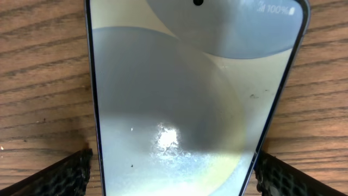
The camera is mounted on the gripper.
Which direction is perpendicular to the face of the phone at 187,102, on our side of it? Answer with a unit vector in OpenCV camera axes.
[-0.02, 0.39, -0.92]
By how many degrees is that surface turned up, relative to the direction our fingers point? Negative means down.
3
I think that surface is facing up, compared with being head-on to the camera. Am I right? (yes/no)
no
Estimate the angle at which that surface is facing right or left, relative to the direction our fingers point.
left by 1°
